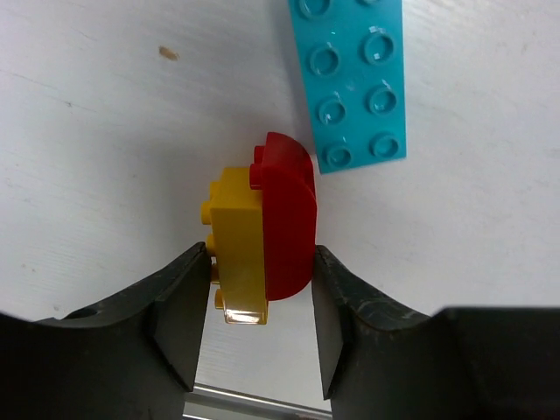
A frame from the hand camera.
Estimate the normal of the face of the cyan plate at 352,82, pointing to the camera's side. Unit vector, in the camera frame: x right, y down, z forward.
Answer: (-0.04, 0.57, -0.82)
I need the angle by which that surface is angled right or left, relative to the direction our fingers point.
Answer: 3° left
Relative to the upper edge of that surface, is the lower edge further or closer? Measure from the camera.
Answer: further
